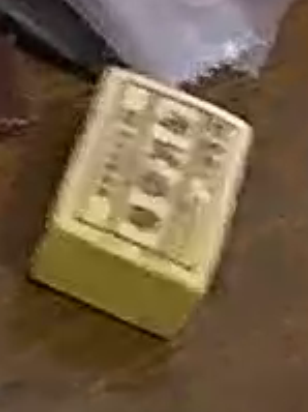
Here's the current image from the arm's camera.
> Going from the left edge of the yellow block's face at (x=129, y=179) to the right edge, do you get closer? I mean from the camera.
No.
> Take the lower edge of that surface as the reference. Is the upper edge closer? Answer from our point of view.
No.
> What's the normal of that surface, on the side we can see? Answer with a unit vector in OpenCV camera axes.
x=0.34, y=-0.61, z=-0.71
